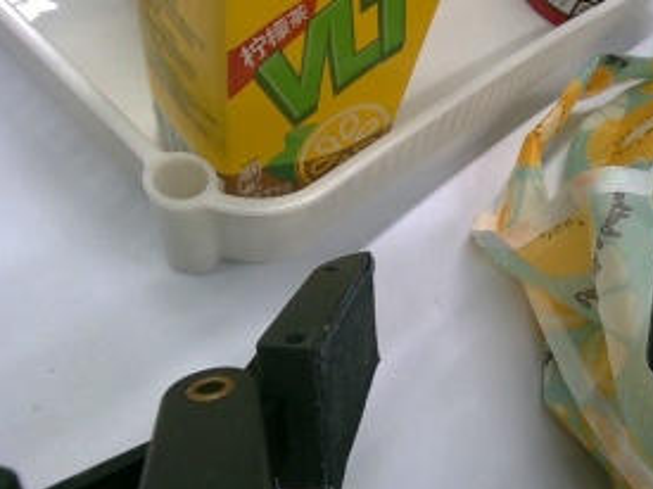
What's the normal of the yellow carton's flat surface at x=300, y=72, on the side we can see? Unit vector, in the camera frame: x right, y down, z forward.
x=0.57, y=0.73, z=-0.37
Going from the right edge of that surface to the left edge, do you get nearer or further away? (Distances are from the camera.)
Nearer
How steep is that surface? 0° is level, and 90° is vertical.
88 deg
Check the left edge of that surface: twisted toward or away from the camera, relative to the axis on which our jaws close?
Toward
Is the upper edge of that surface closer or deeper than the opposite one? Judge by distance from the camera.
Closer
